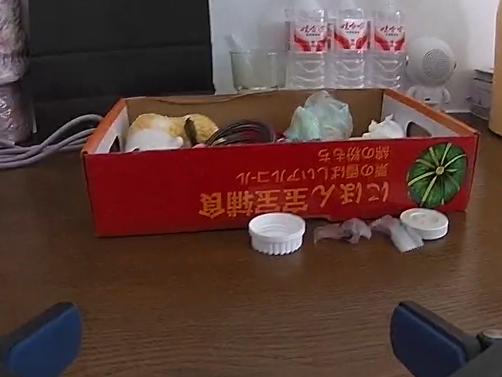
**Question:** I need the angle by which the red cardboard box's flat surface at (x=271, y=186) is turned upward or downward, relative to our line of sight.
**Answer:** downward by 24°

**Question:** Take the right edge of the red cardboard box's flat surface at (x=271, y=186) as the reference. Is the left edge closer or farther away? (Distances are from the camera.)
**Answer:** closer

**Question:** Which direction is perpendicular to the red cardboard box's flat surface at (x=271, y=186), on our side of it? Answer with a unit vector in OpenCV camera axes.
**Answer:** [0.12, 0.40, -0.91]

